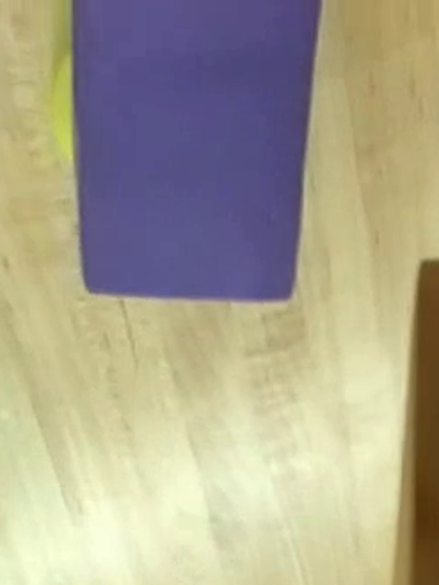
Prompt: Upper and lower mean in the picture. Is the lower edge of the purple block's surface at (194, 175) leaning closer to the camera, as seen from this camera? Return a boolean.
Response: False

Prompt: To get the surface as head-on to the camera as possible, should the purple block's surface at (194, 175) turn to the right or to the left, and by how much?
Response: Turn it left by 4 degrees.

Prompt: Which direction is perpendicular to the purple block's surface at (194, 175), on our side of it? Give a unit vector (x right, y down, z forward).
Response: (0.09, 0.40, -0.91)

